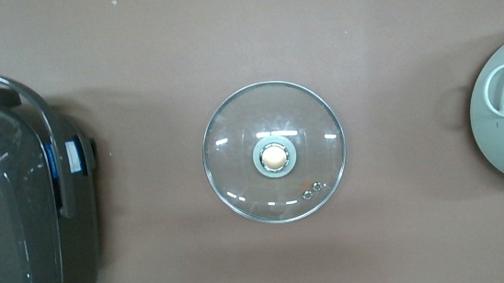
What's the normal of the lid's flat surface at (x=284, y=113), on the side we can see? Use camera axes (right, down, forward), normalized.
(-0.09, 0.04, -0.99)

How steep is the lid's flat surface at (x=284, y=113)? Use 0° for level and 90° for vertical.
0 degrees.

